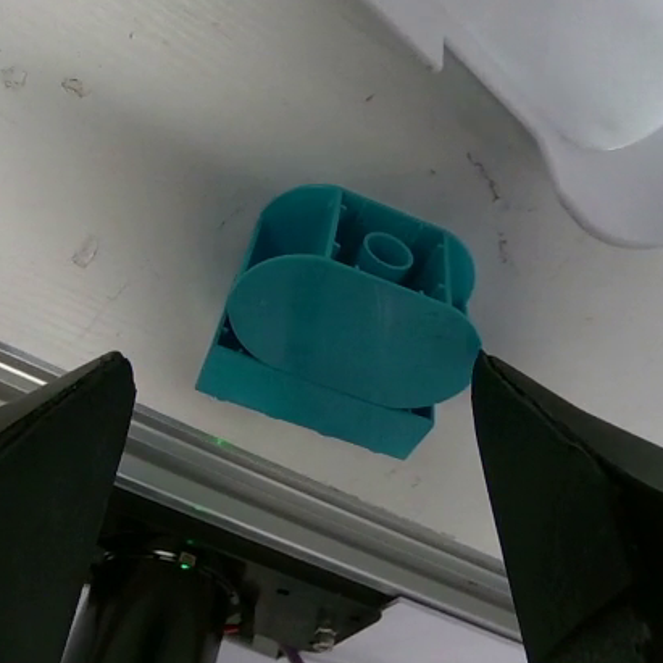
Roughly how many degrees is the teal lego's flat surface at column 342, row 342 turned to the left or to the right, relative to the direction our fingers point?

To the left by 7°.

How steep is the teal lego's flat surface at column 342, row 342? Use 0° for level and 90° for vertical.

3°.

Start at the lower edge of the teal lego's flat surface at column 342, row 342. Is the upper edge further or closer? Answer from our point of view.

Closer.

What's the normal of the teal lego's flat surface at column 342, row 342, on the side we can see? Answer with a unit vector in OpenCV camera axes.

(-0.11, 0.66, -0.74)

